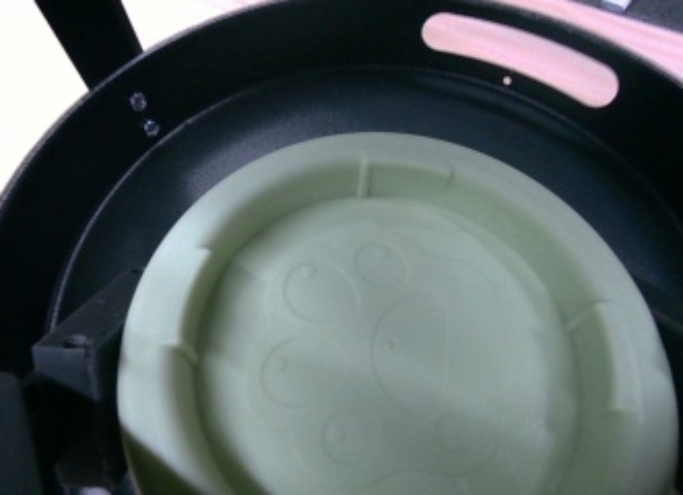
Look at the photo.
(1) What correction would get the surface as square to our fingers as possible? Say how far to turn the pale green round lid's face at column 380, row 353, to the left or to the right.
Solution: 0 degrees
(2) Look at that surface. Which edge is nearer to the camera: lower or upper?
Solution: The lower edge
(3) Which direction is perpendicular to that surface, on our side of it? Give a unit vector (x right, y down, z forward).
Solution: [0.03, -0.40, -0.91]
